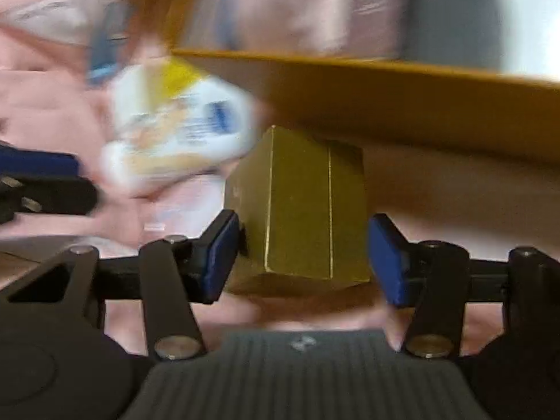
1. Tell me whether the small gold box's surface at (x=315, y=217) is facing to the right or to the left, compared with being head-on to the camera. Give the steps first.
Normal (right, down, forward): x=0.35, y=-0.20, z=-0.92
Result: To the right
